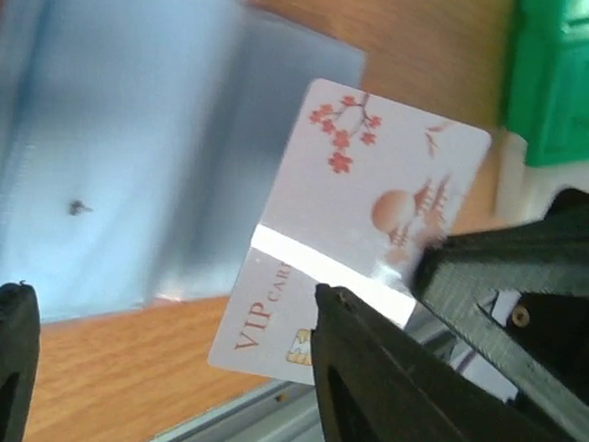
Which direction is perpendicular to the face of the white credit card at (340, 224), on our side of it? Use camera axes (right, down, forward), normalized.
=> (0.29, 0.40, -0.87)
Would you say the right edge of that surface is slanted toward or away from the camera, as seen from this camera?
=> away
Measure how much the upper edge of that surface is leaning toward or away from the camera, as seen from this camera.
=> toward by 25 degrees
